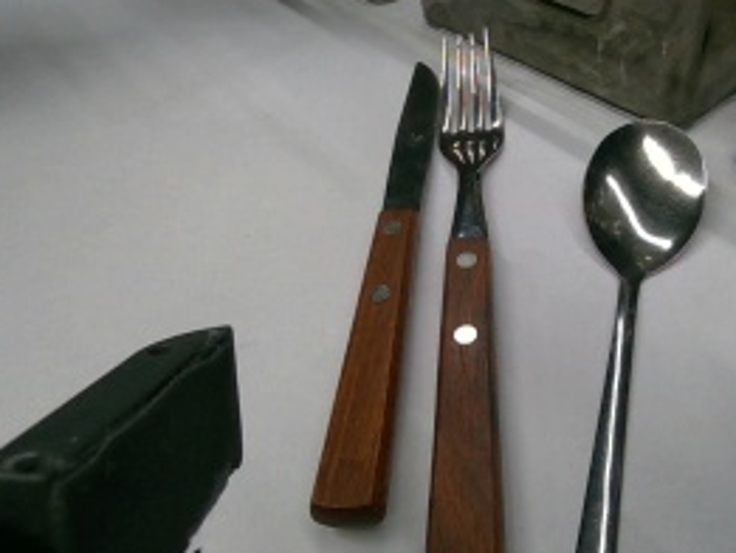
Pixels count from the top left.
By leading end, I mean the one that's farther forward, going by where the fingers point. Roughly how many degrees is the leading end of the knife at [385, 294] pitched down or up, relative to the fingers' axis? 29° up.
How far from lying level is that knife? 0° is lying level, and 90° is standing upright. 3°.
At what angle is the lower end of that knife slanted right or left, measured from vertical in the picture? 10° left.
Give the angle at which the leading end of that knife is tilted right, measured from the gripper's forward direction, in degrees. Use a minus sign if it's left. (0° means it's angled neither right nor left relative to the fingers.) 3
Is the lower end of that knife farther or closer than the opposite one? Closer.
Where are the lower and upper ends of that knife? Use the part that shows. [342, 526] and [427, 64]
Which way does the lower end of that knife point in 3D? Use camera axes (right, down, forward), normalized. (-0.15, 0.70, -0.70)
